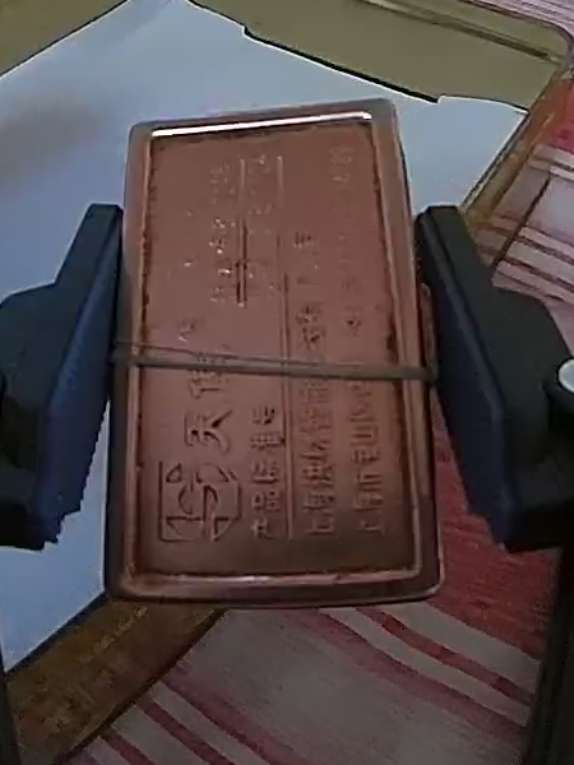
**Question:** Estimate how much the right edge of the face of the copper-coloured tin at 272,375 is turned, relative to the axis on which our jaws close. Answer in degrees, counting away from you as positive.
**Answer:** -6

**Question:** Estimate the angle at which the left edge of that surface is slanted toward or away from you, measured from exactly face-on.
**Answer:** 6 degrees away.

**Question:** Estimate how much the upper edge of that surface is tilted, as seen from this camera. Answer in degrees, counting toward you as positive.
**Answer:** -17

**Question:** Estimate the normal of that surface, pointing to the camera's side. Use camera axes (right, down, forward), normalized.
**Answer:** [-0.08, -0.27, -0.96]

